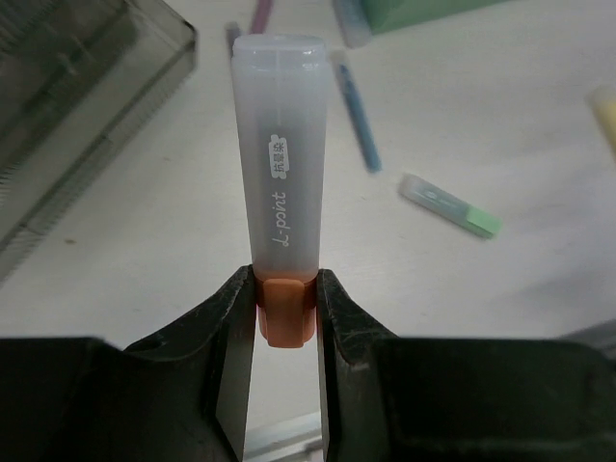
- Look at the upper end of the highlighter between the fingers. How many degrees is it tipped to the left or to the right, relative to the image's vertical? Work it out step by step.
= Ends: upper (x=278, y=34); lower (x=290, y=347)
Result: Left by 2 degrees.
